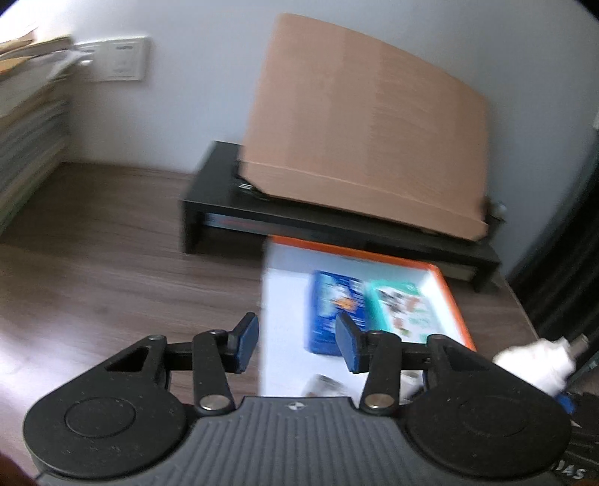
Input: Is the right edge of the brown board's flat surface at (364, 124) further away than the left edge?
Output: yes
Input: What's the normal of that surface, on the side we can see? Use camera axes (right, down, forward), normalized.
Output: [0.19, 0.12, -0.98]
